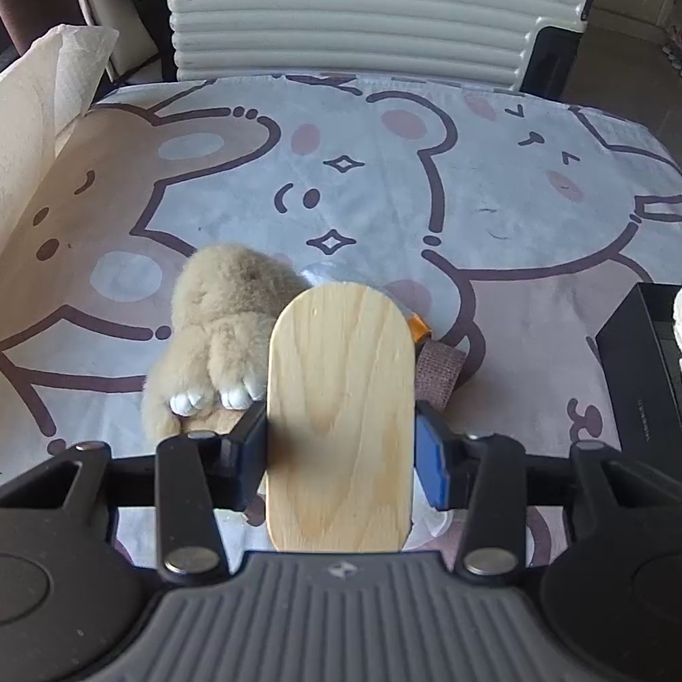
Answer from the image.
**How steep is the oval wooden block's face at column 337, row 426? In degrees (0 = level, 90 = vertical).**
26 degrees

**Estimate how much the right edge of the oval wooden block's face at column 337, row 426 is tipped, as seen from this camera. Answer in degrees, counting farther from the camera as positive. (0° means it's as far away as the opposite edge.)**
-2

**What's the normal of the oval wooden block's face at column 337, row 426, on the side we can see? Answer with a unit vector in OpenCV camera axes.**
x=-0.03, y=-0.08, z=-1.00

